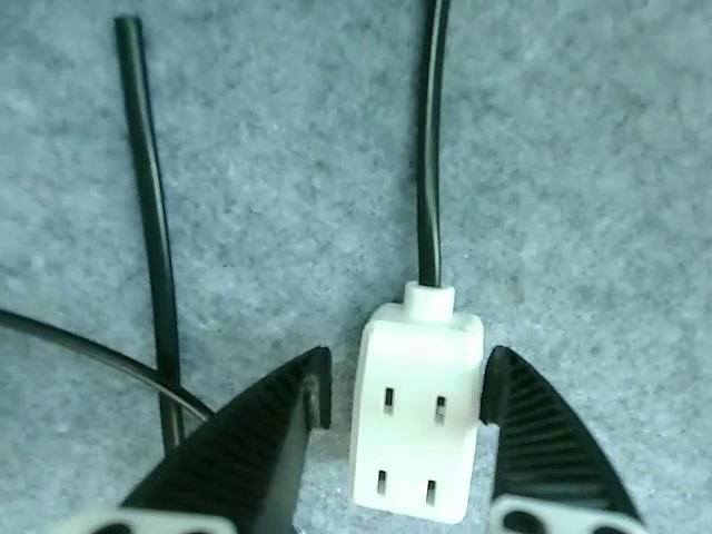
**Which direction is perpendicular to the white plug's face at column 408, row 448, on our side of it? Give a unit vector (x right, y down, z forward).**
(-0.14, 0.14, -0.98)

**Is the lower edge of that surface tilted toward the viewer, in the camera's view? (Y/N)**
N

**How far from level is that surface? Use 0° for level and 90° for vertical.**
16 deg

